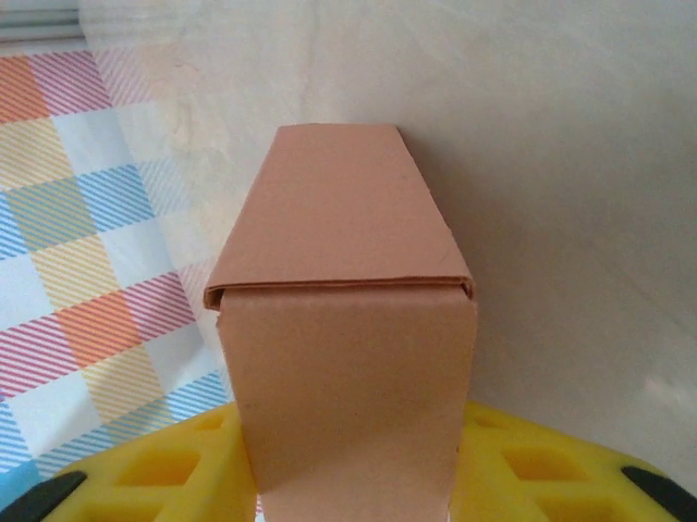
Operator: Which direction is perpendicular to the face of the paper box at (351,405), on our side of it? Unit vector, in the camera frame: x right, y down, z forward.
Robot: [-0.01, 0.48, -0.88]
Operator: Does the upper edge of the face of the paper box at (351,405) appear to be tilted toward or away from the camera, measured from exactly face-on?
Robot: Toward the camera
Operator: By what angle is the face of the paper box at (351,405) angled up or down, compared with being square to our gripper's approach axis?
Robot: 3° down
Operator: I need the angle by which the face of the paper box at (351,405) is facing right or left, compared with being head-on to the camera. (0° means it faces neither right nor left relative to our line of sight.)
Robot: 1° left
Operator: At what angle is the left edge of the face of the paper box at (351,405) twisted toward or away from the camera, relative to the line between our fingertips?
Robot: 1° away from the camera
